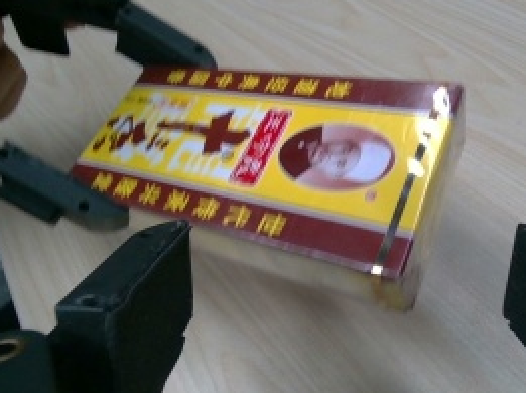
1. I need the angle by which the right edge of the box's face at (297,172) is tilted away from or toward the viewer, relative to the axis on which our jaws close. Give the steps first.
Normal (right, down, forward): (-0.38, -0.53, -0.76)
Line between the fingertips: (1.00, 0.00, -0.09)
Result: 18 degrees toward
